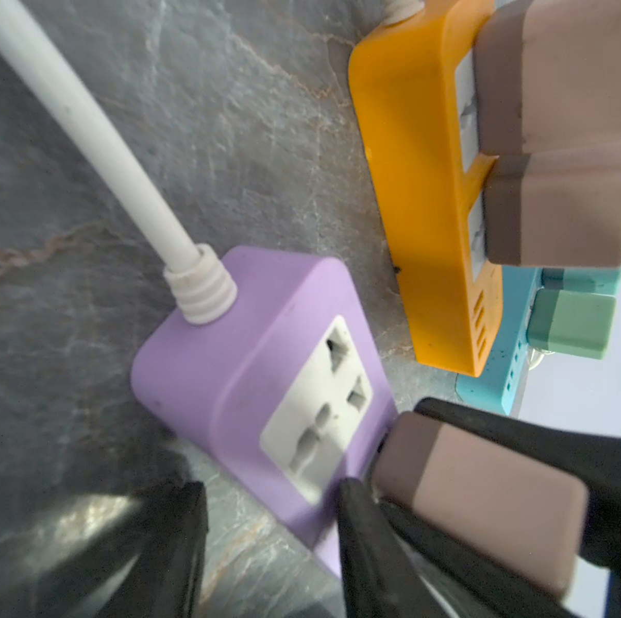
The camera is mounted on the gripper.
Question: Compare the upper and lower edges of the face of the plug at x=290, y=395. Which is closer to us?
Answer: upper

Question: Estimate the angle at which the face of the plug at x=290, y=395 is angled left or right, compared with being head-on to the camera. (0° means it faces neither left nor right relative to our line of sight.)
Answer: right by 51 deg

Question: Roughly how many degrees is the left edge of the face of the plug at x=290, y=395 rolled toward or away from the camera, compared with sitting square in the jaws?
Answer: toward by 42 deg

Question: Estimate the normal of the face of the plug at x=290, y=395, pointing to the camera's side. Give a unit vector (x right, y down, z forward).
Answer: (0.77, 0.18, -0.61)

